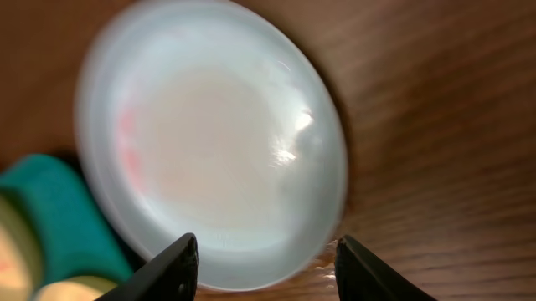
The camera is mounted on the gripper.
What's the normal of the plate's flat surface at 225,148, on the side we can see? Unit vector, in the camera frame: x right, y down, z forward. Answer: (-0.29, 0.28, -0.91)
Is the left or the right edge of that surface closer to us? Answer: The right edge
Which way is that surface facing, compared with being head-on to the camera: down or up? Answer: Down
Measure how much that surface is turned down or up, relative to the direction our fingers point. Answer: Up by 8°
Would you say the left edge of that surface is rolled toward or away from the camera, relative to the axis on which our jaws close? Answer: Away from the camera
